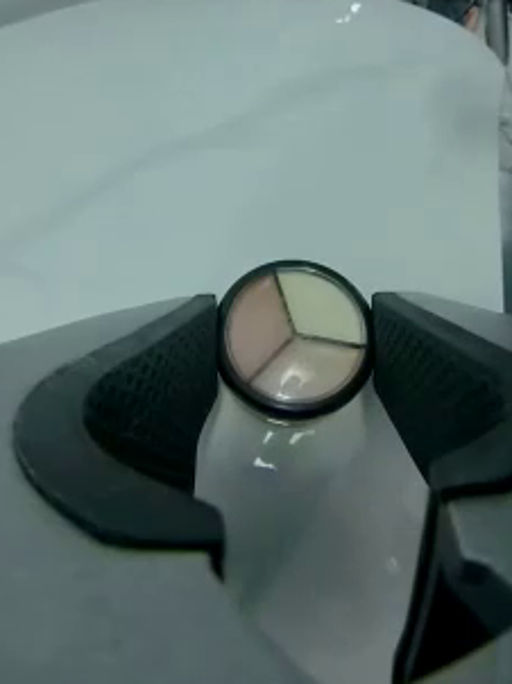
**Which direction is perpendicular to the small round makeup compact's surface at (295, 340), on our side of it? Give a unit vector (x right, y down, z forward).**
(0.00, -0.26, -0.97)

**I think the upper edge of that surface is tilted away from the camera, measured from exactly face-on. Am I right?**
Yes

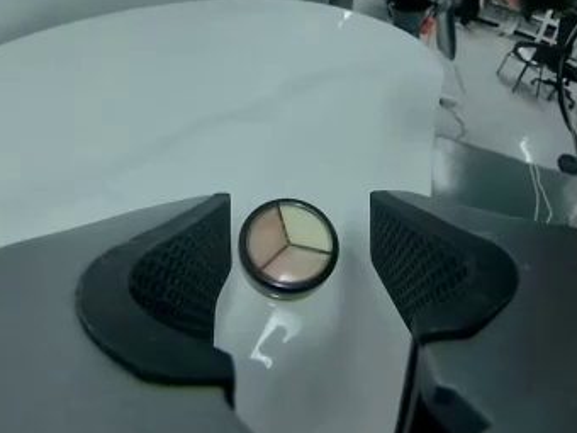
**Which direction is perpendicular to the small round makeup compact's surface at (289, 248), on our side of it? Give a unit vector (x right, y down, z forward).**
(0.10, -0.43, -0.90)

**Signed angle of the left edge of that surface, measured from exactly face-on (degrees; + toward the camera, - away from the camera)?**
6

